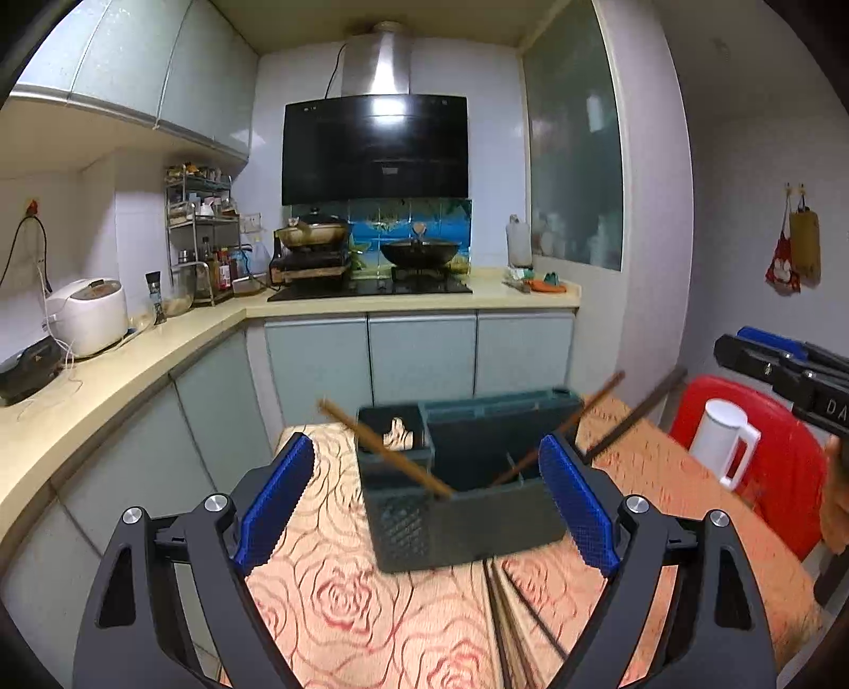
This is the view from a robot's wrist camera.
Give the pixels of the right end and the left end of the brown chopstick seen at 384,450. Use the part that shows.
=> 451,497 and 320,399
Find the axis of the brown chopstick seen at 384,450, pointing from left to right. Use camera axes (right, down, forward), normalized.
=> [0.48, 0.64, 0.60]
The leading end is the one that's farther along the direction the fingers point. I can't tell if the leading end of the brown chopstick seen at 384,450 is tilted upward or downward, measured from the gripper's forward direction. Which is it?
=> Down
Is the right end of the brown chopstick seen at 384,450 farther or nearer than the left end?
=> Farther
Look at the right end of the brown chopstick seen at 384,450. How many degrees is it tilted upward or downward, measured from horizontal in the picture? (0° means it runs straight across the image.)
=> Down by 37°
